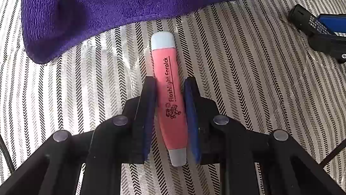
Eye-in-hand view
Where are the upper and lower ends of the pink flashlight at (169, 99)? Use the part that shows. (160, 31) and (180, 166)
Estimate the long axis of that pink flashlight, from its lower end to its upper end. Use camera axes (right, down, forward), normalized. [-0.14, -0.99, 0.08]
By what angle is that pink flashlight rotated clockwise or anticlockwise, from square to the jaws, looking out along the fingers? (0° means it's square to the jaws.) 10 deg anticlockwise
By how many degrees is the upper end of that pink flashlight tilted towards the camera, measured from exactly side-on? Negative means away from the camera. -5
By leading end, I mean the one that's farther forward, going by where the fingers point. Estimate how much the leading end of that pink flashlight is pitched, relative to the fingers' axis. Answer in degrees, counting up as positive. 51
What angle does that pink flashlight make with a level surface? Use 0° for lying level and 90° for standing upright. 4 deg
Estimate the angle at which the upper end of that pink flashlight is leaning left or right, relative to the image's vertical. 8 deg left
